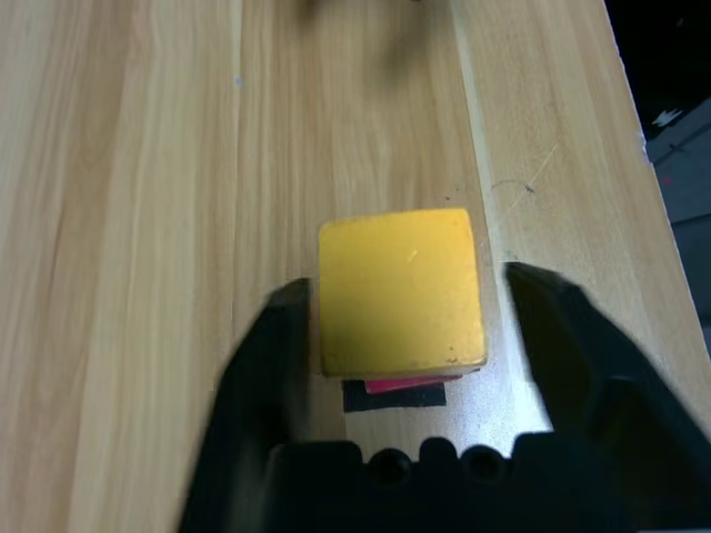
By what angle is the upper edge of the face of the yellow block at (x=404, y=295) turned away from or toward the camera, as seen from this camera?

12 deg away

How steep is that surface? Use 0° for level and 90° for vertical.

8 deg

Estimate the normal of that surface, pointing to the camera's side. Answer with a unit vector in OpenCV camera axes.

x=-0.24, y=-0.27, z=-0.93

